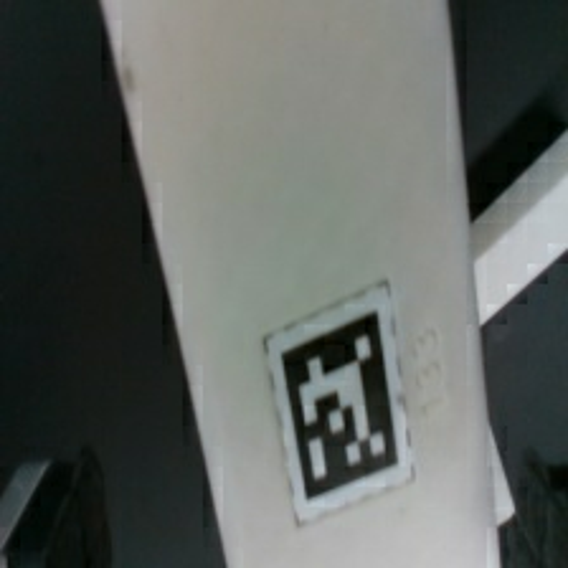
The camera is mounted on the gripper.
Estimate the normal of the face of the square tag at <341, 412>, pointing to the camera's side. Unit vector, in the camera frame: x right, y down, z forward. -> (-0.07, 0.26, -0.96)
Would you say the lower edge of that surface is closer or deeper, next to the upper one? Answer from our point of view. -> Deeper
